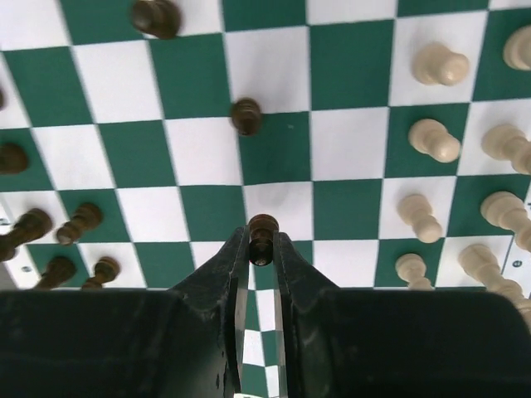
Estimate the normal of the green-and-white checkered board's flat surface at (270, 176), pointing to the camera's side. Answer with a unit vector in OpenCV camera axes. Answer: [-0.08, 0.45, -0.89]
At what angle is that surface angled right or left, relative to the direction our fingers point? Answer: left by 5 degrees
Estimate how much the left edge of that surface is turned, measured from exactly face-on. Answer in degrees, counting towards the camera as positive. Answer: -4
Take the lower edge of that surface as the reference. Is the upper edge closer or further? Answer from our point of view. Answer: closer
